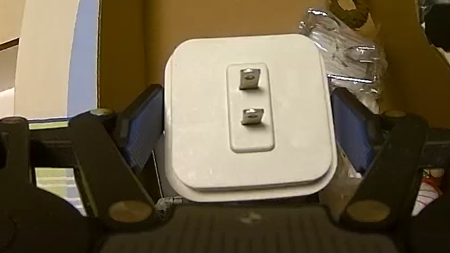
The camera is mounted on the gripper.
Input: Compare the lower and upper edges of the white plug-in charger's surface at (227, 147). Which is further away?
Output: upper
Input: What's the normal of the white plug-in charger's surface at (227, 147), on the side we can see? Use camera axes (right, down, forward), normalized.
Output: [-0.03, -0.31, -0.95]
